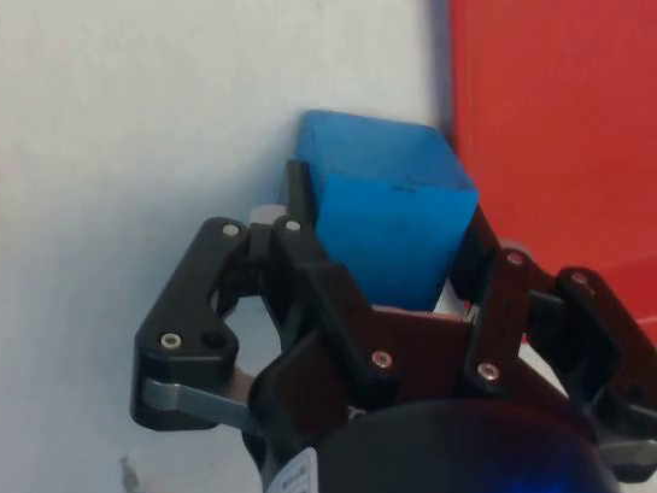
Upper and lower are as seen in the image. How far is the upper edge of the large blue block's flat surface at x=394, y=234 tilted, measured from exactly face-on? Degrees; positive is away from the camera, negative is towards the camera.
-29
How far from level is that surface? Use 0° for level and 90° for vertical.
9 deg.
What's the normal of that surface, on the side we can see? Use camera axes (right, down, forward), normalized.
x=0.05, y=0.50, z=-0.87
